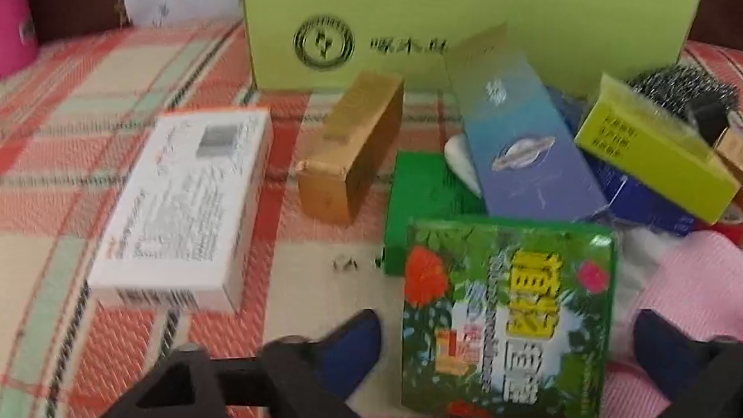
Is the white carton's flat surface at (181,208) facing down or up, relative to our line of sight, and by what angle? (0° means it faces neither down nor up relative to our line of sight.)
46° up
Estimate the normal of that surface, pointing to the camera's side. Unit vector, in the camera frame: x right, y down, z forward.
[-0.02, -0.69, -0.73]
